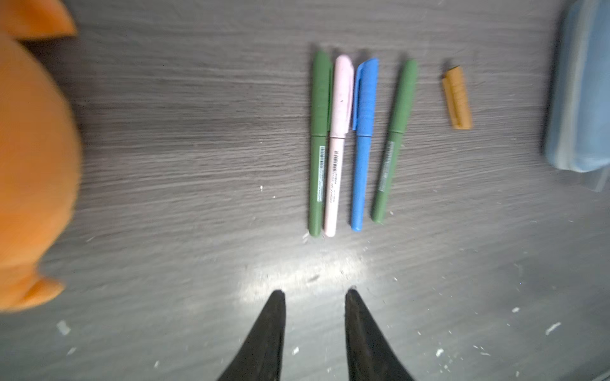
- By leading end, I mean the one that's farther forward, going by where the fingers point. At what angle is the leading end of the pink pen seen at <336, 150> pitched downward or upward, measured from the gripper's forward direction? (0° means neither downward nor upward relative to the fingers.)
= 74 degrees up
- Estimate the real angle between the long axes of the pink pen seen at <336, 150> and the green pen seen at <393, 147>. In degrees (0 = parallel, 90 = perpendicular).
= 7 degrees
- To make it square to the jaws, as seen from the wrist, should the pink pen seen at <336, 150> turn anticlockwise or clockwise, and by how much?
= Turn it 5 degrees anticlockwise
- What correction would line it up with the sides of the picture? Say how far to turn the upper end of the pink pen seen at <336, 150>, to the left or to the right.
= Turn it 6 degrees left
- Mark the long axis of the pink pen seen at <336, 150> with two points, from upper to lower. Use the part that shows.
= <346, 54> and <328, 236>
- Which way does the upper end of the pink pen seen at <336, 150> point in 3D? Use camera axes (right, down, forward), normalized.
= x=0.08, y=-0.97, z=-0.22
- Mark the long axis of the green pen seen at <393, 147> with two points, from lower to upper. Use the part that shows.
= <375, 222> and <413, 60>
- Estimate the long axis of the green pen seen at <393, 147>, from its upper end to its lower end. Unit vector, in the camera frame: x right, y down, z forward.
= x=-0.19, y=0.97, z=0.18
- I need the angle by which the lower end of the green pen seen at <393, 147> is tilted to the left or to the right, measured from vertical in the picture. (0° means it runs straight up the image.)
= 13 degrees left
